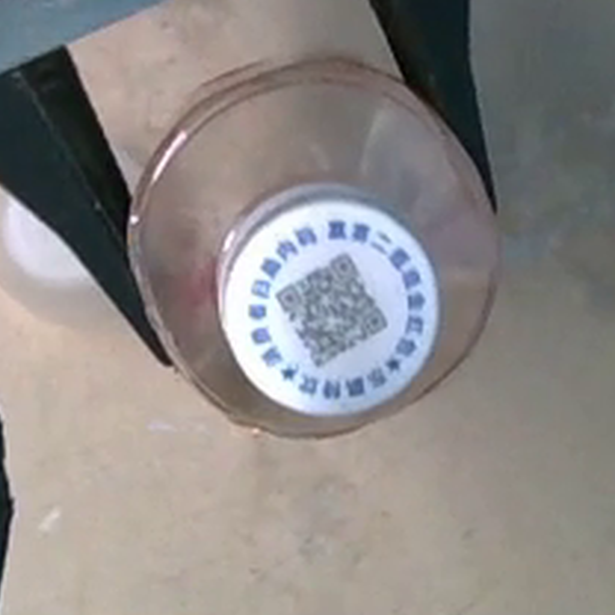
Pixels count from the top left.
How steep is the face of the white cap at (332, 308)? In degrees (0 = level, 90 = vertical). 20 degrees
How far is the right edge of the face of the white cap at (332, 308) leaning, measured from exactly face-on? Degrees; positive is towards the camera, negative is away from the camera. -3
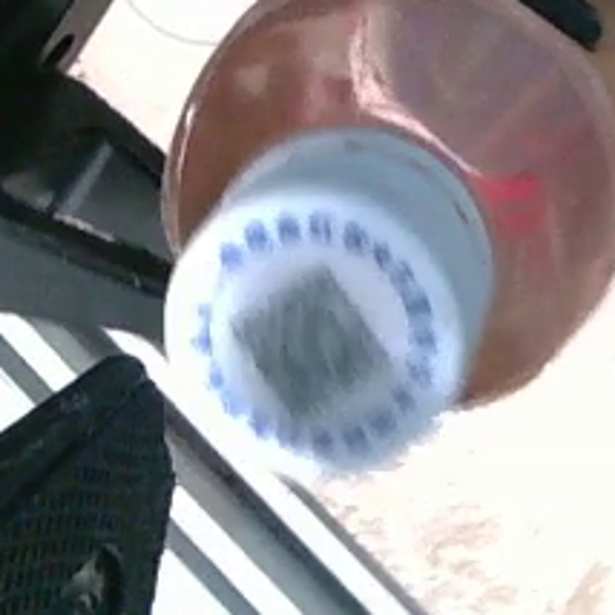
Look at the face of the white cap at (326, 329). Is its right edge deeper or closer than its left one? closer
